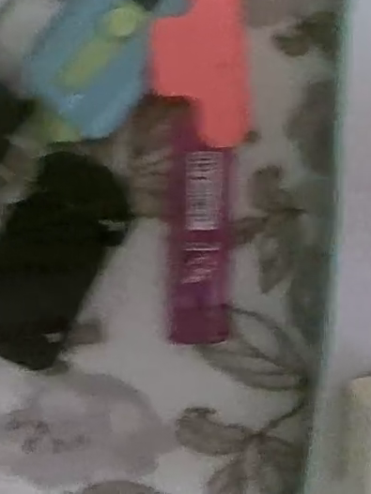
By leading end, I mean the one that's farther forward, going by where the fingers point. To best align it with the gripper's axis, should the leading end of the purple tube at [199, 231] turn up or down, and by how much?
turn it down by 51 degrees

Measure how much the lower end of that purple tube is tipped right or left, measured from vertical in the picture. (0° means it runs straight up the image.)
right by 1 degree

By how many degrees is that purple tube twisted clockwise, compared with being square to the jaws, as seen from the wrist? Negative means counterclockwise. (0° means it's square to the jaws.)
-1

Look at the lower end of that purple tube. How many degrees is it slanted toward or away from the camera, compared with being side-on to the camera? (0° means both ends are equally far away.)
away by 7 degrees

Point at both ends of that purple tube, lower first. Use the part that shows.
[200, 345] and [197, 115]

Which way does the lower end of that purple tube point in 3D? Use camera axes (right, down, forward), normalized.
x=0.01, y=0.99, z=0.15

